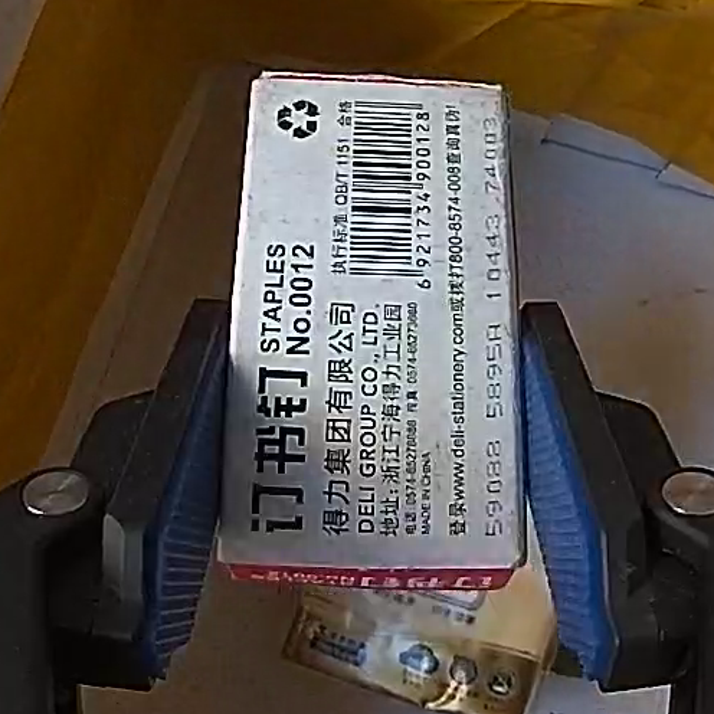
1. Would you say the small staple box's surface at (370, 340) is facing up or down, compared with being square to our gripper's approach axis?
Up
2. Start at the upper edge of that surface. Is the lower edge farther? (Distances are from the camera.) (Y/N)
N
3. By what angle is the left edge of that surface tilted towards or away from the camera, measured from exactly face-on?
0 degrees
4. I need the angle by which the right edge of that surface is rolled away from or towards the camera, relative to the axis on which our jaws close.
1 degree towards
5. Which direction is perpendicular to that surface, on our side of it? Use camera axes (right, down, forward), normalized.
(-0.02, -0.22, -0.98)
